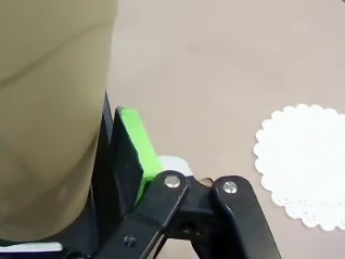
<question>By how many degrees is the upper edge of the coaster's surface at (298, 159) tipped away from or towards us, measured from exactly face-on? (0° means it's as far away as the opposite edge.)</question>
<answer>away from us by 42 degrees</answer>
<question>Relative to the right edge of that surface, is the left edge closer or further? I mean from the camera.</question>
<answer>closer</answer>
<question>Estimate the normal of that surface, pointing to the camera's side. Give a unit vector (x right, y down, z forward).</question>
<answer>x=0.16, y=-0.67, z=-0.72</answer>
